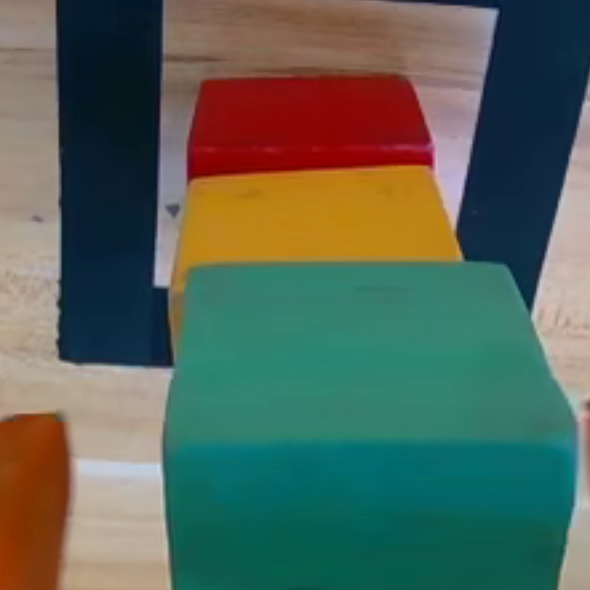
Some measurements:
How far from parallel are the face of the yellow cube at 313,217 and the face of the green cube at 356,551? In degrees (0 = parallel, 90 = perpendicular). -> 85 deg
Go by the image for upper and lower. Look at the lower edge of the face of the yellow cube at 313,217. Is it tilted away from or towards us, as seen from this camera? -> Towards
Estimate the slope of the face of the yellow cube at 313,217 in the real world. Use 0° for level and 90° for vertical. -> 87 deg
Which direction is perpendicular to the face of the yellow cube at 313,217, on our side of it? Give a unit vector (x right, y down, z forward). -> (-0.07, -0.87, -0.49)
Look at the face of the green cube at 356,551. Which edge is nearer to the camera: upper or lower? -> Upper
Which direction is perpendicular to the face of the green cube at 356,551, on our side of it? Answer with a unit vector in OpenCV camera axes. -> (-0.02, 0.42, -0.91)
